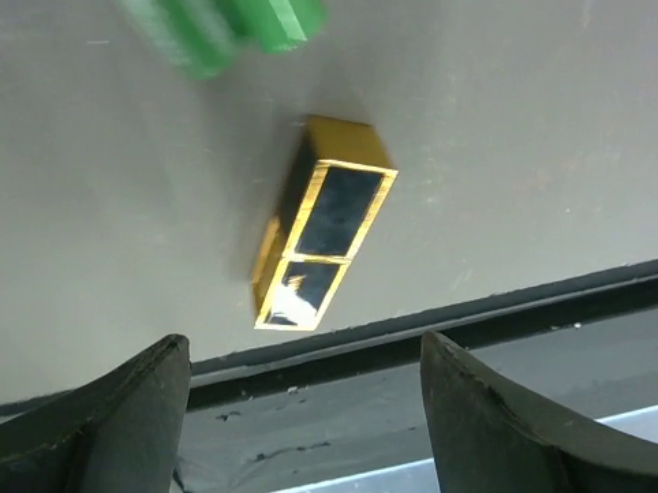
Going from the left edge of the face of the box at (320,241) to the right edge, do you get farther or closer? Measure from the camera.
Farther.

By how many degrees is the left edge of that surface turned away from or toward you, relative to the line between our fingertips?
10° toward.

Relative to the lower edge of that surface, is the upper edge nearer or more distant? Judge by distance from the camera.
Nearer.

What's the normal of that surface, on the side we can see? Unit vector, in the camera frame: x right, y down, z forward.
x=0.21, y=0.69, z=-0.70

